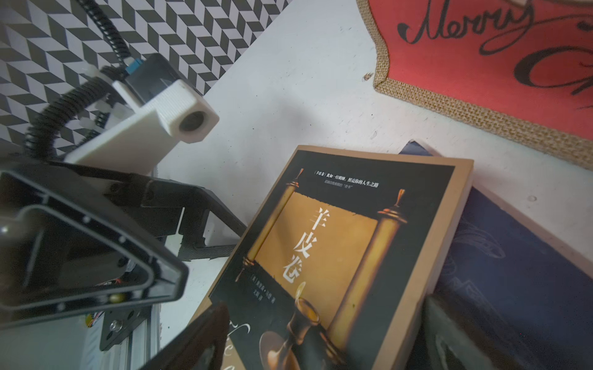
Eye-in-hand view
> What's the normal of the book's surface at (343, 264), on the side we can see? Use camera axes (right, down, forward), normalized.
x=-0.58, y=-0.57, z=-0.58
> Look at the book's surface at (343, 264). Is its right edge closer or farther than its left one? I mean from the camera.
closer
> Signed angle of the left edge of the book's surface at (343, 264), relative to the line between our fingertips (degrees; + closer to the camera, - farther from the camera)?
-33
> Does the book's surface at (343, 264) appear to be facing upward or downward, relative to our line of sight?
up
